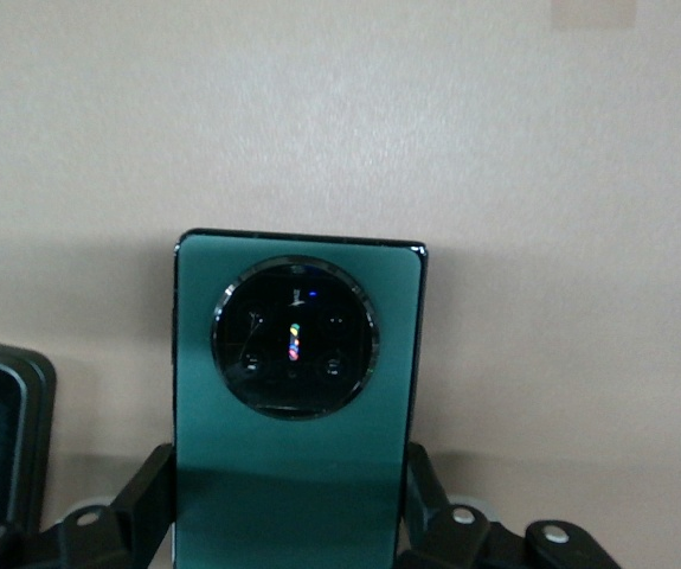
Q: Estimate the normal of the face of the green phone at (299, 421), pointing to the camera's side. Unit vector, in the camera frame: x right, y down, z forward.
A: [0.06, 0.20, -0.98]
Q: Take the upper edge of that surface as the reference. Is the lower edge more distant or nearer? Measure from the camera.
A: More distant.
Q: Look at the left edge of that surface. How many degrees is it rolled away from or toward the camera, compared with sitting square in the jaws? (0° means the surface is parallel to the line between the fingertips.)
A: 0°.
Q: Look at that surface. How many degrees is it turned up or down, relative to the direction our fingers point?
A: Down by 7°.
